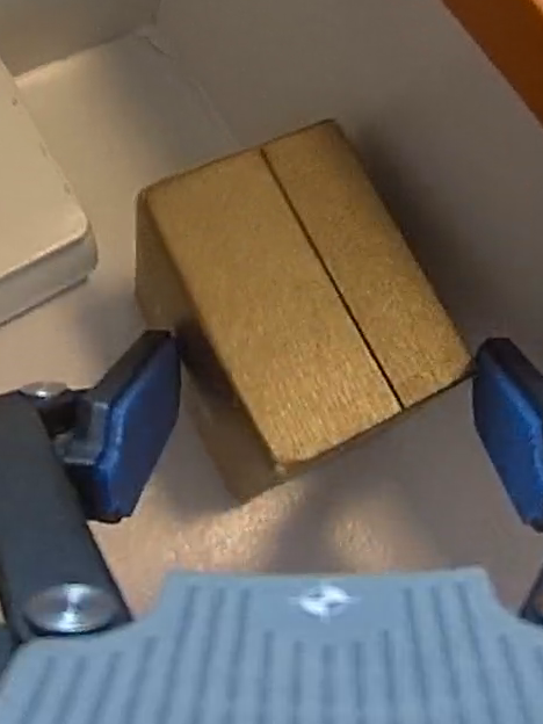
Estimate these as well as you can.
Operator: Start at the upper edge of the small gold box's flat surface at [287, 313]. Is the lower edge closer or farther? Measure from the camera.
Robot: Closer.
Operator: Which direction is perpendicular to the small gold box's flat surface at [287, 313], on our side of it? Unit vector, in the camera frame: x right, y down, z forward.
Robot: (0.09, -0.25, -0.96)
